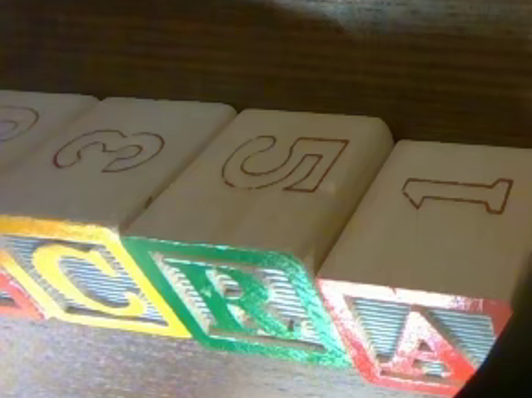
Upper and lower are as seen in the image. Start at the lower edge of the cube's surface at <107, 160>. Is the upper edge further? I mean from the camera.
yes
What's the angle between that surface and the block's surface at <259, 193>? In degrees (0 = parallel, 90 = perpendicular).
2°
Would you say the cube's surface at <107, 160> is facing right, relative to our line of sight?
no
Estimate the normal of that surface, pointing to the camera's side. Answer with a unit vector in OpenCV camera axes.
(-0.35, -0.67, -0.66)
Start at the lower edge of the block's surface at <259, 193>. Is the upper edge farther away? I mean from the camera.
yes
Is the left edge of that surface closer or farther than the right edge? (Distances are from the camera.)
farther
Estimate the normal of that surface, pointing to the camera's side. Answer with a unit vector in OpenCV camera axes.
(-0.37, -0.64, -0.67)
